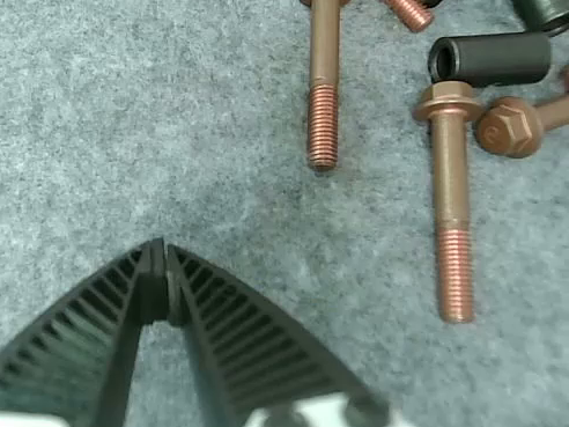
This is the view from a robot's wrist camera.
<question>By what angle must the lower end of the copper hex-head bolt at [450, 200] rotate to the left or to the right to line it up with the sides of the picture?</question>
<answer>turn it 3° left</answer>
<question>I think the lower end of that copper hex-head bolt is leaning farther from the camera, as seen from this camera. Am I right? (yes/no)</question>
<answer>no</answer>
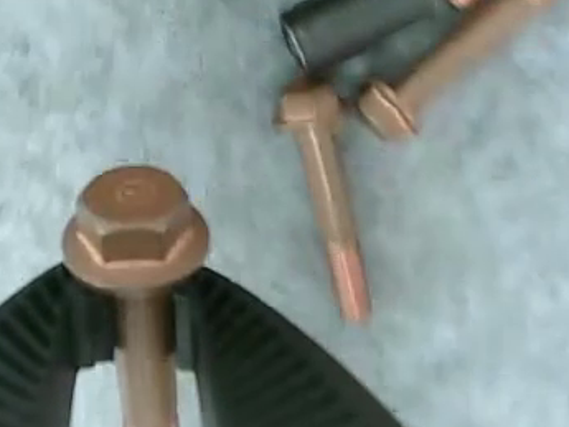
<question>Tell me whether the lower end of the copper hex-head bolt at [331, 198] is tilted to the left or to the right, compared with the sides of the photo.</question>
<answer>right</answer>
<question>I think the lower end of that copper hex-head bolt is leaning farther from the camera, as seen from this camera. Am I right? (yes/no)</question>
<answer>yes</answer>
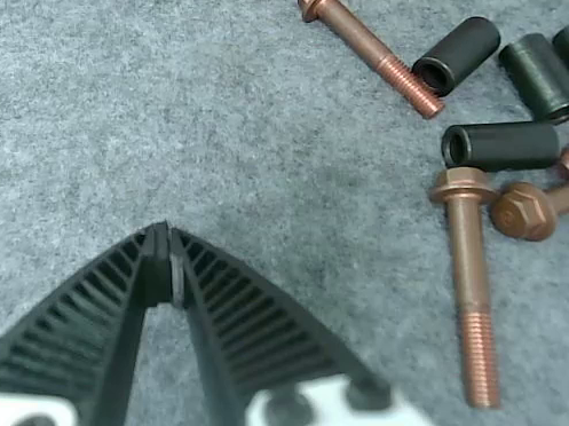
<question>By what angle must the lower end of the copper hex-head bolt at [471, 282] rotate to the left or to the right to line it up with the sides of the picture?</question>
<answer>turn it 6° left</answer>
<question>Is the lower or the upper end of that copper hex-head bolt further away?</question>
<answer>upper</answer>
